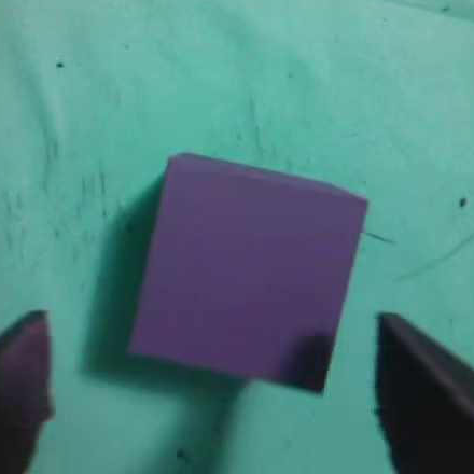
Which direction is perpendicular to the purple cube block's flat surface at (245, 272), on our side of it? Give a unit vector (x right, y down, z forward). x=0.03, y=0.15, z=-0.99
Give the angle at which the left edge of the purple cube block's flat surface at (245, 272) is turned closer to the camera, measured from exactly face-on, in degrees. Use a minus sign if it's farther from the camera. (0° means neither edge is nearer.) 3
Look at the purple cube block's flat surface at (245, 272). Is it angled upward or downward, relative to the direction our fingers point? Upward
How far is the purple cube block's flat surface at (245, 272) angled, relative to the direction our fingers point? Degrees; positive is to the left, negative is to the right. 2
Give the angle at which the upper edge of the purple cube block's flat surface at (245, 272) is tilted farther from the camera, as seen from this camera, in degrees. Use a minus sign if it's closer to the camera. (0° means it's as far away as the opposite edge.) -13
